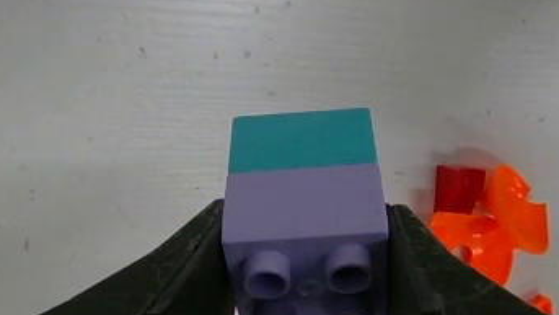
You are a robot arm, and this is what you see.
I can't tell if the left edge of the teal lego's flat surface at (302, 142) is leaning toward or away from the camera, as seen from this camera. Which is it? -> Away from the camera.
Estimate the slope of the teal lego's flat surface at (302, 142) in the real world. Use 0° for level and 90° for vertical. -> 59 degrees.
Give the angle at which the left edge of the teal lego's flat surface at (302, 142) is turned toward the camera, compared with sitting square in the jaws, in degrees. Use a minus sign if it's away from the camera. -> -4
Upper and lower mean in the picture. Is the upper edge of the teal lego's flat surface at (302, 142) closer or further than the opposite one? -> Further.
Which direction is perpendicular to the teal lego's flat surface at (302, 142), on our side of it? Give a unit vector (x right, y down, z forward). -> (-0.14, -0.72, -0.68)
